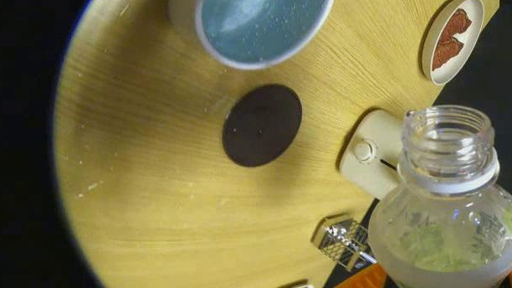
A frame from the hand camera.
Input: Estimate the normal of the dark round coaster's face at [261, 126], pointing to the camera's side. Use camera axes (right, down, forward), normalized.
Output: x=0.53, y=0.40, z=-0.75
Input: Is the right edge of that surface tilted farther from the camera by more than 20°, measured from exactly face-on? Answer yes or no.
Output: Yes.
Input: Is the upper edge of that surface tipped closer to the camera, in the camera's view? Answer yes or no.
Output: Yes.
